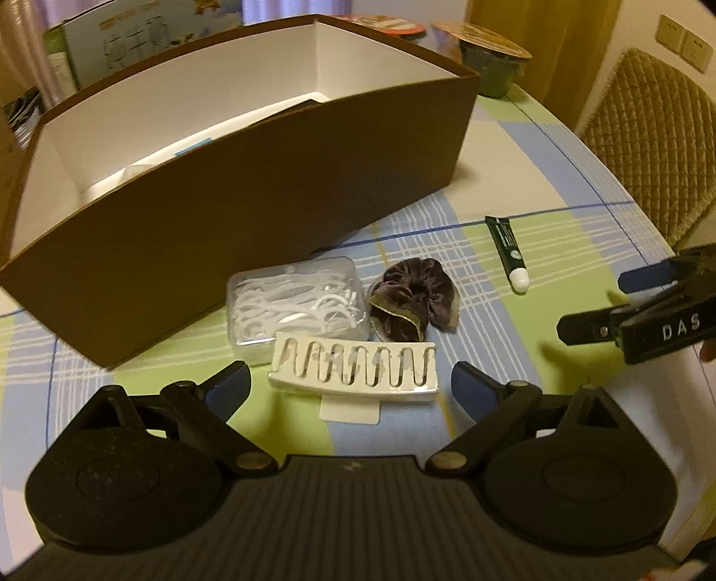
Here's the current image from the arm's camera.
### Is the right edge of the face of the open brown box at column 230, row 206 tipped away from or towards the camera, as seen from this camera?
Away from the camera.

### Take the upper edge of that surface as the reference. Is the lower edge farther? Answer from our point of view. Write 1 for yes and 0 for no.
1

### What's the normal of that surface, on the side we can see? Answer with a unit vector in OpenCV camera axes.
[0.60, 0.70, -0.39]

